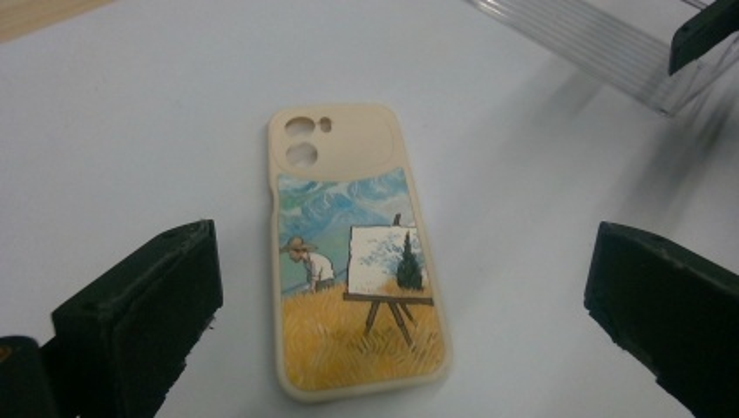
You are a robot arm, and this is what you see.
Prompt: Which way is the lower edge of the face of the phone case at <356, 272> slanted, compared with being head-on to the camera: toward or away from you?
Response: Toward

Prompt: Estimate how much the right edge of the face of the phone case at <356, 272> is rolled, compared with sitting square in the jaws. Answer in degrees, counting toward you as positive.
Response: -6

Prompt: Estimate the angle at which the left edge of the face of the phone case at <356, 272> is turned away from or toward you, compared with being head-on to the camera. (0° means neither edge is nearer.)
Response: Toward by 4 deg

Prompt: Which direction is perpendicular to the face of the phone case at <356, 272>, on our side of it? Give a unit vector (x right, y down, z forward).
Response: (0.10, -0.51, -0.86)

